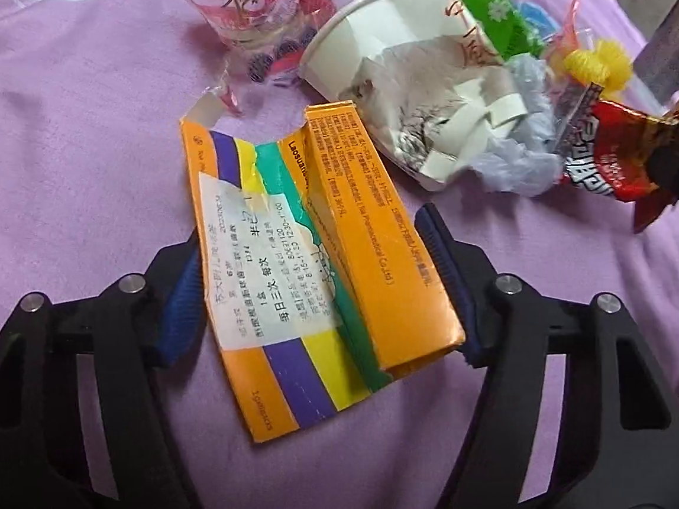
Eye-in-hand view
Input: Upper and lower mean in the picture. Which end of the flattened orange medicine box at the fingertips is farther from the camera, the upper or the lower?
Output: upper
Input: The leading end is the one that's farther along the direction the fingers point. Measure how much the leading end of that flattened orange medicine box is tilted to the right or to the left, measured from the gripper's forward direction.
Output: 13° left
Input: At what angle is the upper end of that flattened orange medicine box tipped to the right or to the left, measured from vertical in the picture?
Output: 21° left
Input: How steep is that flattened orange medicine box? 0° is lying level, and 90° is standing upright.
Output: 17°
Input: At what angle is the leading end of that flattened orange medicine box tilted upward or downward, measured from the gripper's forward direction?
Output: 21° up
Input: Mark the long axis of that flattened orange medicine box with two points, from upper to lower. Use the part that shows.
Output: (x=321, y=101) and (x=424, y=368)
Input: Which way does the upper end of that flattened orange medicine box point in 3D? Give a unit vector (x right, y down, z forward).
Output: [-0.24, -0.82, 0.51]
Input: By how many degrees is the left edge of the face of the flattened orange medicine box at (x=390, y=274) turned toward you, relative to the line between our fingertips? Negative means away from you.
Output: -6
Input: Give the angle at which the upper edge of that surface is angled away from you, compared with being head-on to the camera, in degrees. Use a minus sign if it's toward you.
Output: 29
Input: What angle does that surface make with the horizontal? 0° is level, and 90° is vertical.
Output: 23°
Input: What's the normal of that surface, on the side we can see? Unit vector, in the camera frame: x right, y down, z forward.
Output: [-0.07, -0.53, -0.85]
